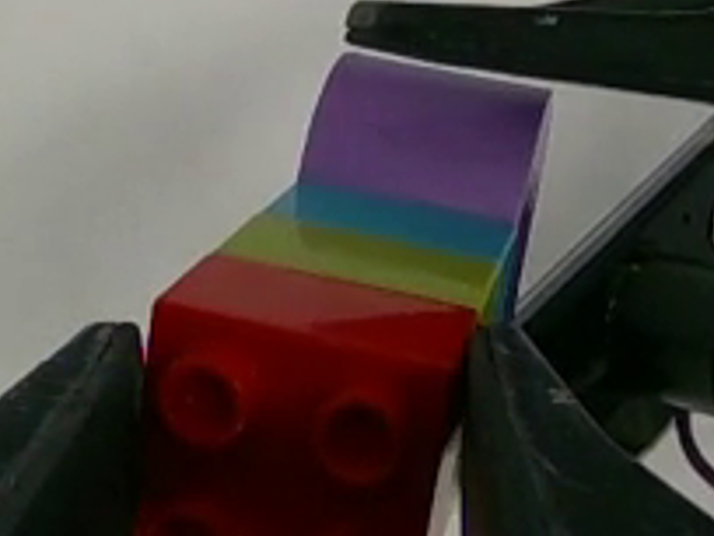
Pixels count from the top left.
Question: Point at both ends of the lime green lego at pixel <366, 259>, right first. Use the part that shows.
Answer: <508, 290> and <226, 229>

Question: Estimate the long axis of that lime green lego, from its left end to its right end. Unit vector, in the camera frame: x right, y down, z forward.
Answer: x=0.95, y=0.21, z=-0.23

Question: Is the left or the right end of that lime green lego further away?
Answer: left

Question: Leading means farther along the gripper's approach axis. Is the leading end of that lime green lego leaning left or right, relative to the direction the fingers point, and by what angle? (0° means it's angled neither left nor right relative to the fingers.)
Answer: 72° left

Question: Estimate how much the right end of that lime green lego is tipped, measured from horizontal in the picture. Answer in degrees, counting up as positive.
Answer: -12

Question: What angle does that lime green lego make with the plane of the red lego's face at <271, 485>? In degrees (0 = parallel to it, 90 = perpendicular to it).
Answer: 8°

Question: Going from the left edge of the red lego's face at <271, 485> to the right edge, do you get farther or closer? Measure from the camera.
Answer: closer

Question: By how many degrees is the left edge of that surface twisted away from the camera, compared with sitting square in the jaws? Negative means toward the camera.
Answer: 9

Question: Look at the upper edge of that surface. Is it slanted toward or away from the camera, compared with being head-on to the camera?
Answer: toward

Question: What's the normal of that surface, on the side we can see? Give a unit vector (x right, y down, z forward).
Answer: x=-0.14, y=0.26, z=-0.95

